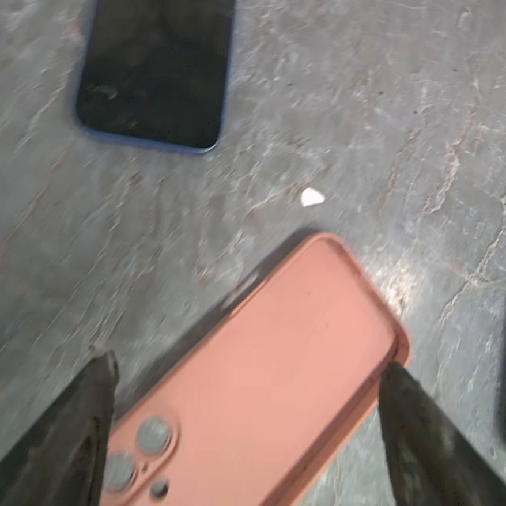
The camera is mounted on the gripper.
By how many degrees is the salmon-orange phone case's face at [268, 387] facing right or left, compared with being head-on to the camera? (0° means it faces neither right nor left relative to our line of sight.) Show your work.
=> Normal (right, down, forward): (0.23, 0.02, -0.97)
Result: 16 deg right.
